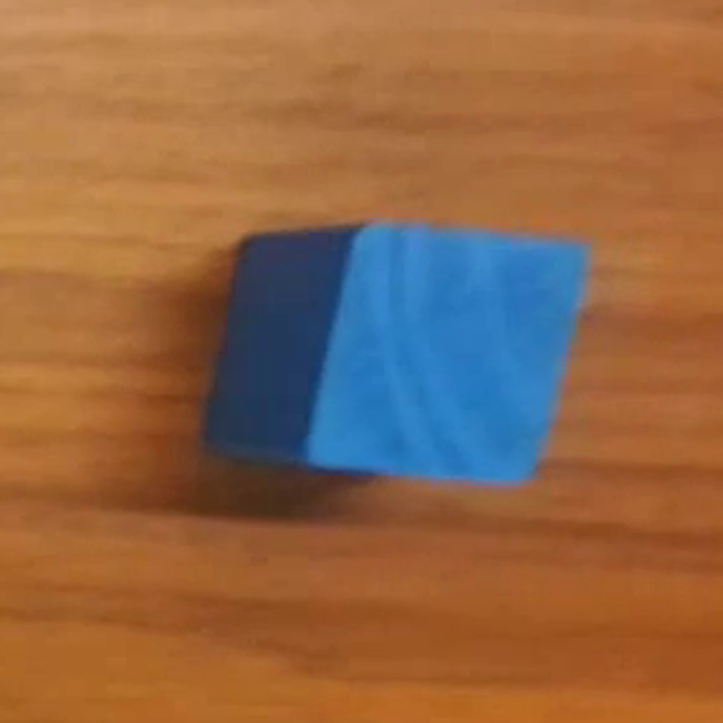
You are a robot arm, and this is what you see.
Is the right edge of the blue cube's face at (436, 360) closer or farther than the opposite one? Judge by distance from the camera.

Farther

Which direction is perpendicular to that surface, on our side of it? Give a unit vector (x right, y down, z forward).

x=0.44, y=0.06, z=-0.90

